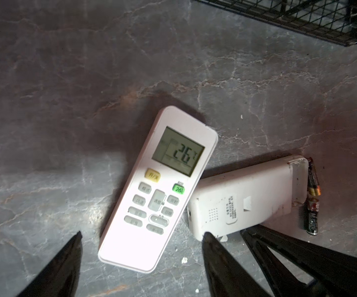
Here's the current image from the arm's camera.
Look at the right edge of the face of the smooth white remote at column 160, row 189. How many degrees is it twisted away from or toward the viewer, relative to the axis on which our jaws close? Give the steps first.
Normal (right, down, forward): (0.43, 0.20, -0.88)
Line between the fingertips: (0.97, 0.00, 0.22)
Result: away by 13 degrees
